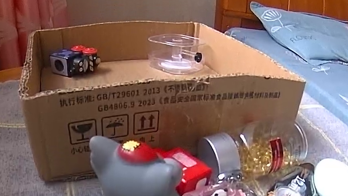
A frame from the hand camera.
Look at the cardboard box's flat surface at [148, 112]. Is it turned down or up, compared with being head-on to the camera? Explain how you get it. Normal (right, down, forward): (0.39, 0.42, -0.82)
Result: down
